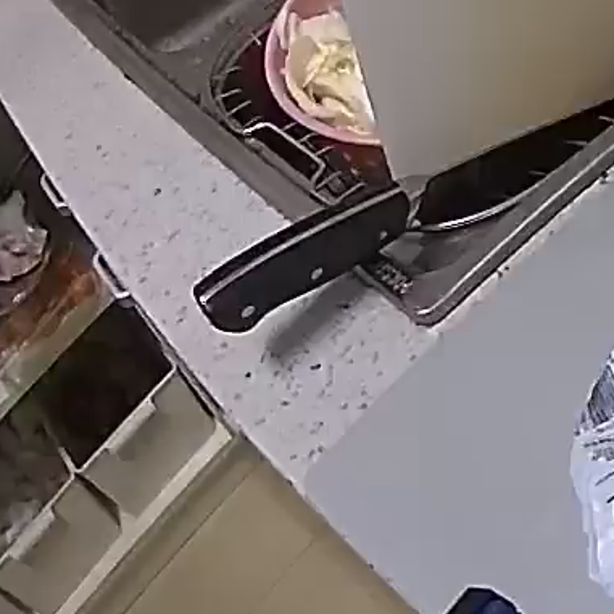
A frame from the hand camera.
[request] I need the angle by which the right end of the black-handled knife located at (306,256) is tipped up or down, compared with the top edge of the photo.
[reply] 28° up.
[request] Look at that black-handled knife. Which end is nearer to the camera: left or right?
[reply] Left.
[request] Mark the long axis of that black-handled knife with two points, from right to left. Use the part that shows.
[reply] (414,201) and (200,314)
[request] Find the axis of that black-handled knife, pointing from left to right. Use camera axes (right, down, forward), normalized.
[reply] (0.84, -0.44, 0.33)
